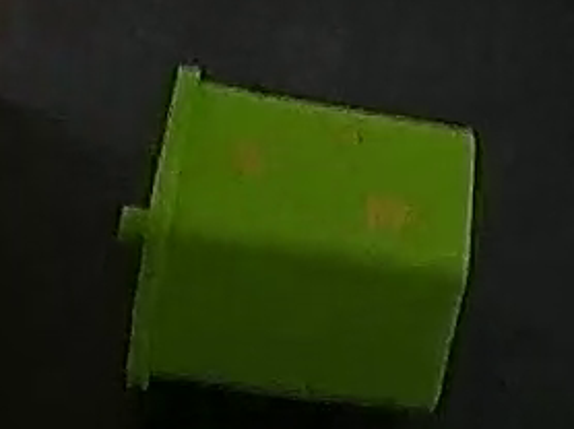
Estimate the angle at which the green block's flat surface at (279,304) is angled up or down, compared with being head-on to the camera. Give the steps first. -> Normal (right, down, forward): (0.01, 0.49, -0.87)
Result: Down by 33°.
